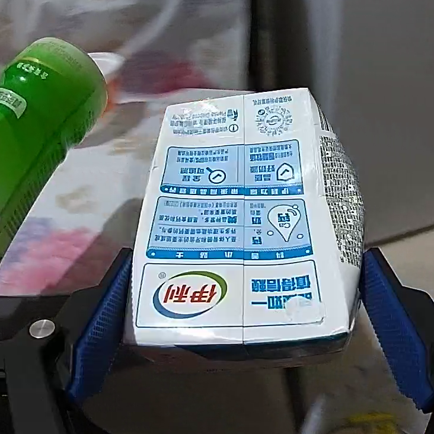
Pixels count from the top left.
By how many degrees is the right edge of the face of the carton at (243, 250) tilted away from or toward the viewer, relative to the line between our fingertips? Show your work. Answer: Normal (right, down, forward): [-0.14, -0.62, -0.77]
Line between the fingertips: [1.00, 0.01, -0.08]
Result: toward the viewer by 5°
